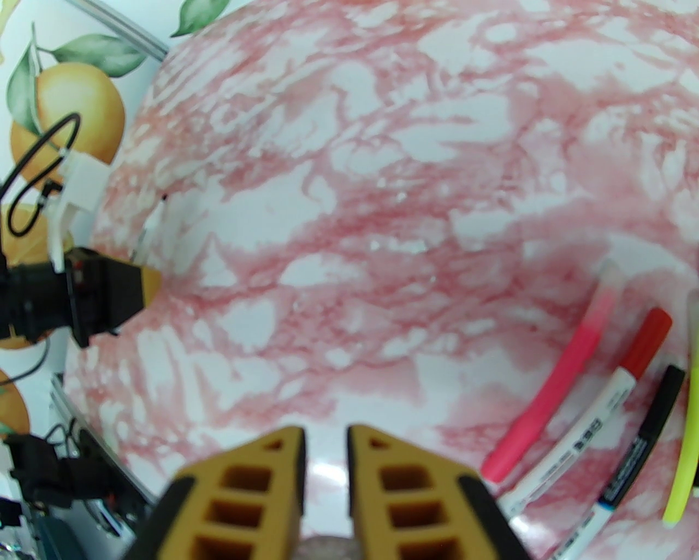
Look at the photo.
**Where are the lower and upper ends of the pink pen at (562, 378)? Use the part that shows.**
(486, 479) and (620, 266)

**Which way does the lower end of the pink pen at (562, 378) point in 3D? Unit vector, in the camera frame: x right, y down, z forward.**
(-0.58, 0.81, 0.00)

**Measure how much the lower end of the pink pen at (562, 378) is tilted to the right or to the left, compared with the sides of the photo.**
Left by 32 degrees

